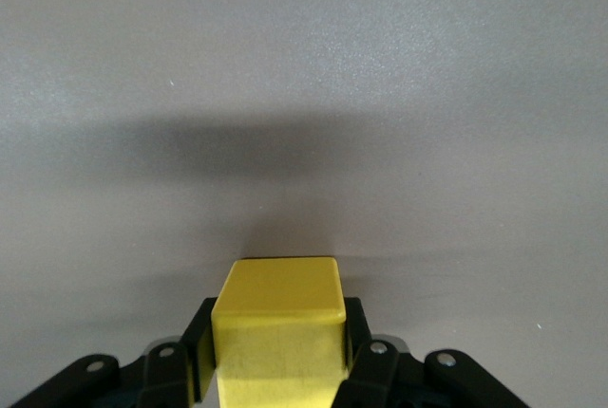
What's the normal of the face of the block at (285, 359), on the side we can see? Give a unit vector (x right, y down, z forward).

x=-0.01, y=0.22, z=-0.97

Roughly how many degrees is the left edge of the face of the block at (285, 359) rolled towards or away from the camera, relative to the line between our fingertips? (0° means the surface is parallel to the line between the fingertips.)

1° away.

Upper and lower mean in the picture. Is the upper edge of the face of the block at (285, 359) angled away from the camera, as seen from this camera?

No.

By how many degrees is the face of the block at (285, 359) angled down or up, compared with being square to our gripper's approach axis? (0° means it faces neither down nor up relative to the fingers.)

3° down.

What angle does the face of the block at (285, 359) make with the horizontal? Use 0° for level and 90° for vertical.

3°.

